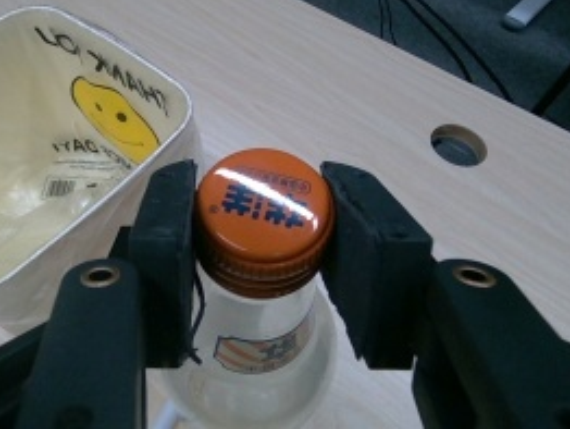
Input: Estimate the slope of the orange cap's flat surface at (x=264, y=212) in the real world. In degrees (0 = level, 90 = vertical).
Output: 7°.
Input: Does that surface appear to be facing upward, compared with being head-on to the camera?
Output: Yes.
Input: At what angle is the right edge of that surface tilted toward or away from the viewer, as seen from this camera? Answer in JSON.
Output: {"direction": "away", "degrees": 6}
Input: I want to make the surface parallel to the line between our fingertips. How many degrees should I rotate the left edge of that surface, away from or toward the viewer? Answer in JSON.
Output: {"turn": "none", "degrees": 0}
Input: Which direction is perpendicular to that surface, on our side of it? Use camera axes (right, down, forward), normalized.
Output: [0.11, -0.61, -0.78]
